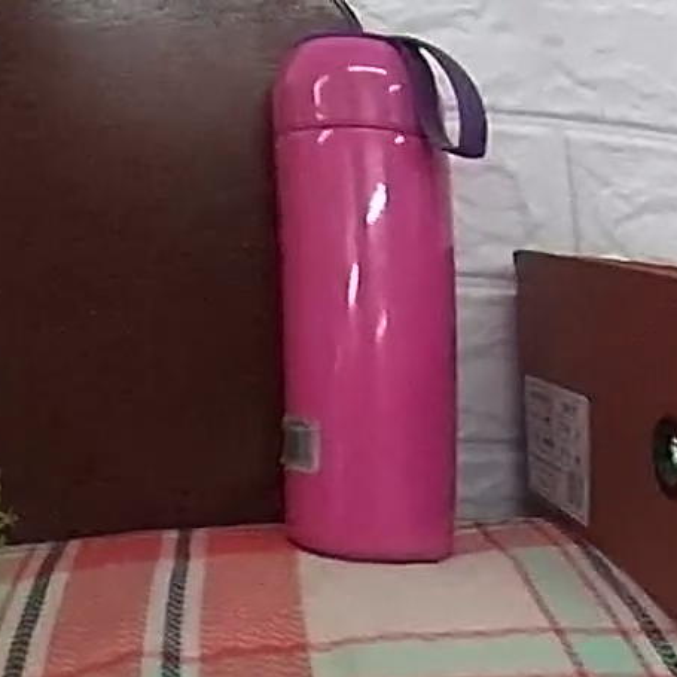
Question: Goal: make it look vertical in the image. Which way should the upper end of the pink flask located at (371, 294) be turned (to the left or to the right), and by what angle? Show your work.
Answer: Ends: upper (364, 33); lower (359, 559)
Result: Turn it 1 degree to the left.

